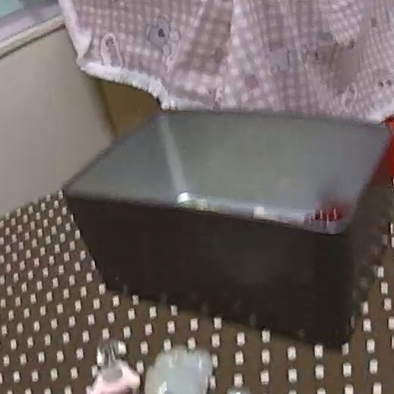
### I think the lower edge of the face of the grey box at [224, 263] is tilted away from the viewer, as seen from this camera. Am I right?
yep

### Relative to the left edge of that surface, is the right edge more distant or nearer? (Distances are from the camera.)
nearer

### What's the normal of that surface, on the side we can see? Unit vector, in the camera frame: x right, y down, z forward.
(-0.49, 0.55, -0.68)

